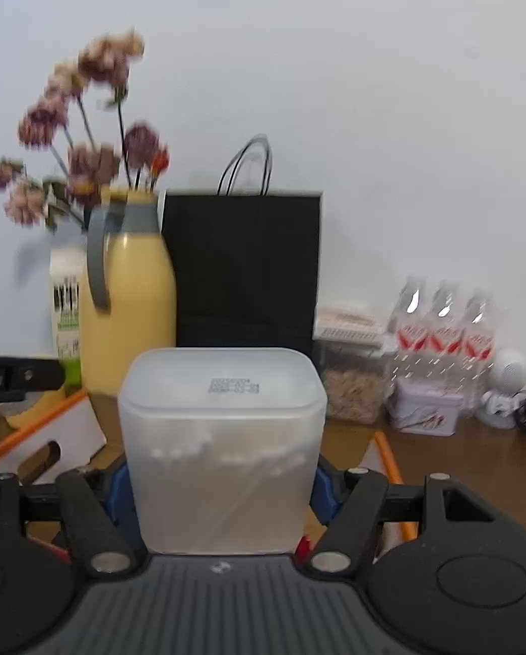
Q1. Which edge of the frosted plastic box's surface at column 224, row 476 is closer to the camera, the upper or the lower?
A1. upper

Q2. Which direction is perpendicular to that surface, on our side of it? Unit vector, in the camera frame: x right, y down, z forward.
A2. (0.12, 0.28, -0.95)

